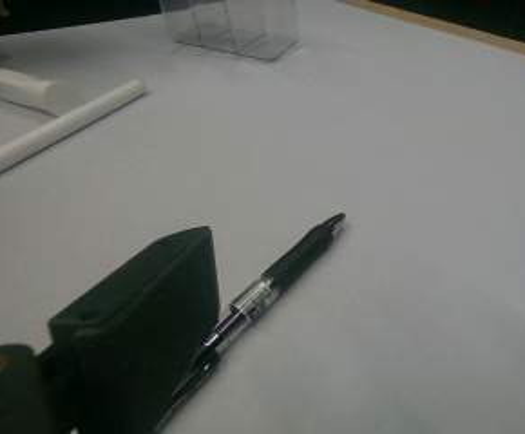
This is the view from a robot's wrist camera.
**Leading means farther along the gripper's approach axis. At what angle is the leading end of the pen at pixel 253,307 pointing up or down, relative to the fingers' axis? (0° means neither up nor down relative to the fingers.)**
up by 26°

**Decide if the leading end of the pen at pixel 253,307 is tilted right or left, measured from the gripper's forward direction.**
right

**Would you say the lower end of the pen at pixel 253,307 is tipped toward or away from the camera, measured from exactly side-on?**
toward

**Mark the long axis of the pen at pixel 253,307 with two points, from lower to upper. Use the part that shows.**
148,425 and 339,211

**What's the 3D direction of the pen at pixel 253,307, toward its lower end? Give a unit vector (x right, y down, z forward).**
x=-0.63, y=0.60, z=-0.49

